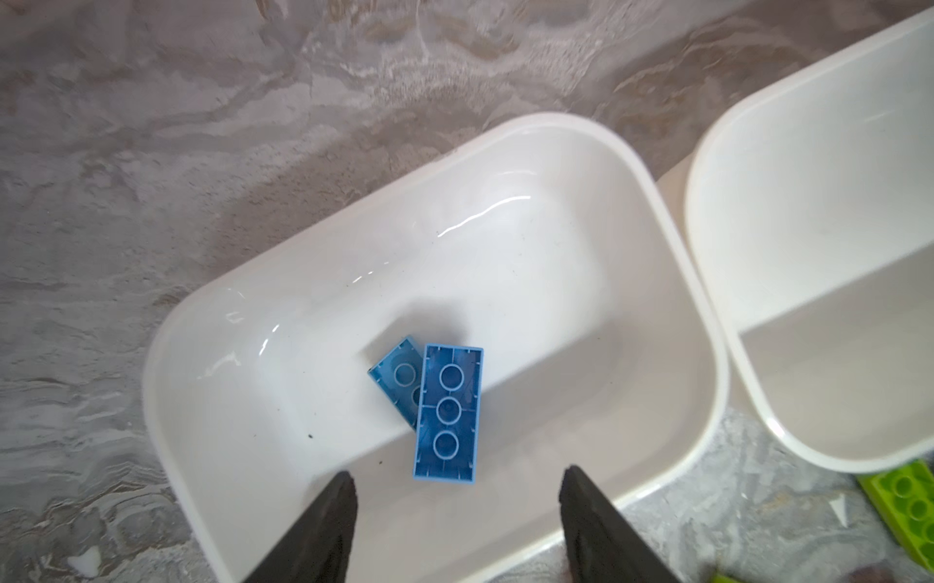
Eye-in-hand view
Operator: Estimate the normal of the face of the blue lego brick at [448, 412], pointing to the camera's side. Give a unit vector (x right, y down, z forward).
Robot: [0.01, -0.15, -0.99]
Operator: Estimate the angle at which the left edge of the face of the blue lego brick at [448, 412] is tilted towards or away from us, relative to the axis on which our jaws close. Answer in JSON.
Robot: {"direction": "away", "degrees": 1}
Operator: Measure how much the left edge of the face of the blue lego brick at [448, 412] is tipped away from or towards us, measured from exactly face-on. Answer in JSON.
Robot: {"direction": "away", "degrees": 3}
